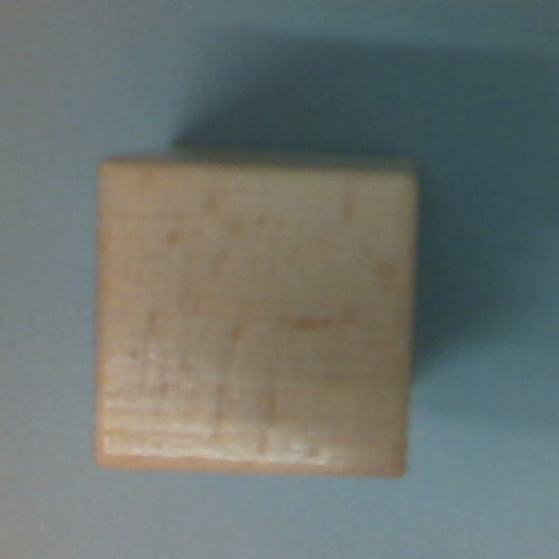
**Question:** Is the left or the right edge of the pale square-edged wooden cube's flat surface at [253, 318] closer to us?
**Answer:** Right.

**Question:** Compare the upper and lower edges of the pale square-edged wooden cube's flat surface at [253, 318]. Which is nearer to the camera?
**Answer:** Upper.

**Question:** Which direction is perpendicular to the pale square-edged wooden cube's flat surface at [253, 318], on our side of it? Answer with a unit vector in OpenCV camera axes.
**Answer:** [-0.12, 0.13, -0.98]

